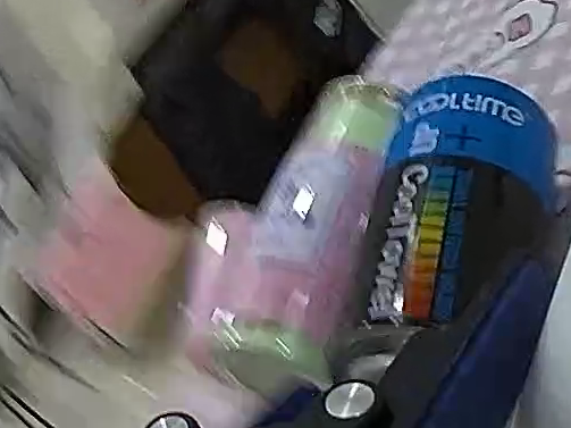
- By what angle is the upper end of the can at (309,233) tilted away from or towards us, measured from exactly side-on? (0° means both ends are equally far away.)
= 31° away from us.
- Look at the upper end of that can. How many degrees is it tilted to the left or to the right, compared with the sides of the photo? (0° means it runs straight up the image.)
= 20° to the right.
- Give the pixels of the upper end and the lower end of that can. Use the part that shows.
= (374,78) and (258,392)
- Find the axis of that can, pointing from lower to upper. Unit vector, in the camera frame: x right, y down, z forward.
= [0.37, -0.79, 0.50]
